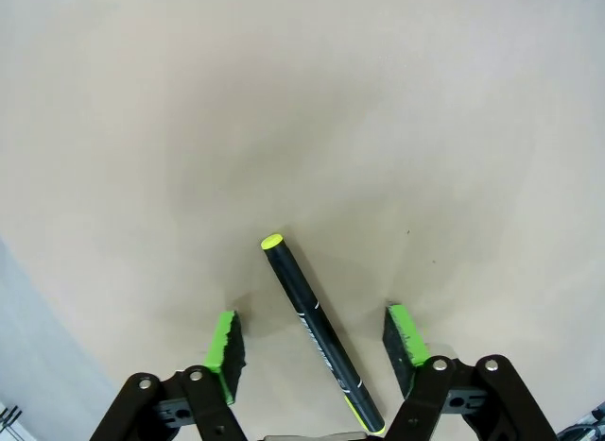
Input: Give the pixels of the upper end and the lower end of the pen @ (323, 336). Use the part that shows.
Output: (268, 236) and (380, 433)
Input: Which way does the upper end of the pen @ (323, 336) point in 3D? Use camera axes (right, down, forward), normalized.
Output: [-0.44, -0.87, -0.24]
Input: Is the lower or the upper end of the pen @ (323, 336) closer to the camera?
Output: Upper
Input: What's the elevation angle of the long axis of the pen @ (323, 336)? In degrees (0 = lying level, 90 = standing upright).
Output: 2 degrees
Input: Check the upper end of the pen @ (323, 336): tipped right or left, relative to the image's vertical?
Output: Left
